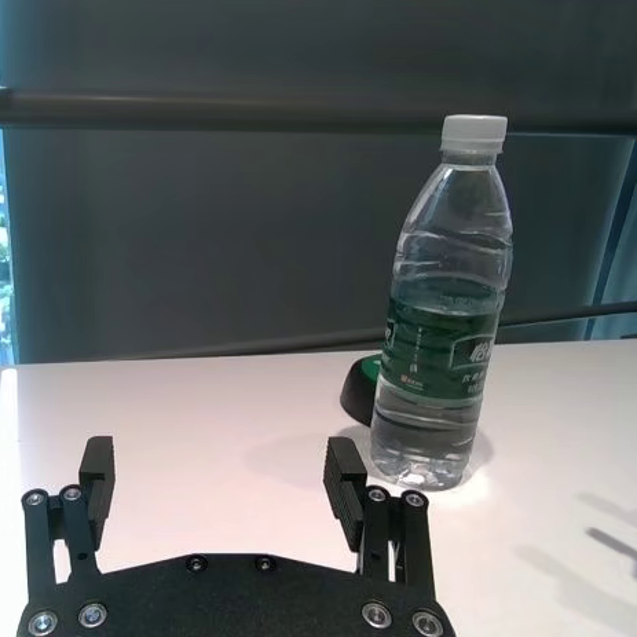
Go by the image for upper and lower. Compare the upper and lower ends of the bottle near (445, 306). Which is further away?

Lower.

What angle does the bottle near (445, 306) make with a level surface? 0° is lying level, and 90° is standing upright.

85°.

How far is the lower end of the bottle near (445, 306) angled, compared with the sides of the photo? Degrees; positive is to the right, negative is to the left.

-10

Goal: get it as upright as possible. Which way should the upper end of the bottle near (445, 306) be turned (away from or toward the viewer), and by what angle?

Turn it 5° toward the viewer.

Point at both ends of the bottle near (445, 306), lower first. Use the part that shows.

(411, 487) and (480, 116)

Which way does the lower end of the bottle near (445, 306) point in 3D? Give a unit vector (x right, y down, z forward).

(-0.12, 0.96, 0.26)

